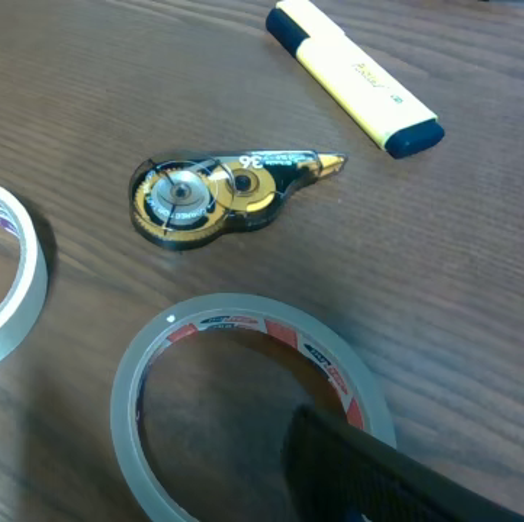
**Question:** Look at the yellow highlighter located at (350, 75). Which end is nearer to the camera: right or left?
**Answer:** Right.

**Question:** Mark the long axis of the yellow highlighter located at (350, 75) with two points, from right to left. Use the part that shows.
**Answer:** (428, 149) and (276, 5)

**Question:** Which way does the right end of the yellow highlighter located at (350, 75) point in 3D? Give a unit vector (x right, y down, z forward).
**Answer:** [0.49, 0.80, -0.34]

